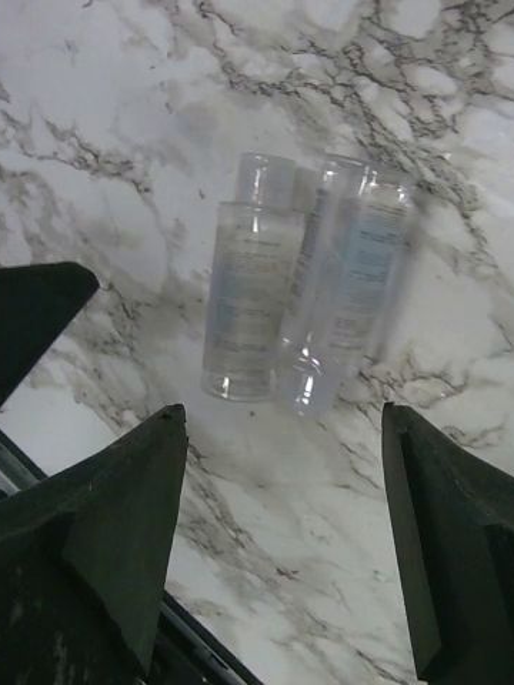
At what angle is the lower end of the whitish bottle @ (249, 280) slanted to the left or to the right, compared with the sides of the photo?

left by 7°

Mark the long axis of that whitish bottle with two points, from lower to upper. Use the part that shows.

(234, 400) and (265, 155)

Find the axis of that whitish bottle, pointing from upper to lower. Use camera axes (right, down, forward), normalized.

(-0.12, 0.98, 0.16)

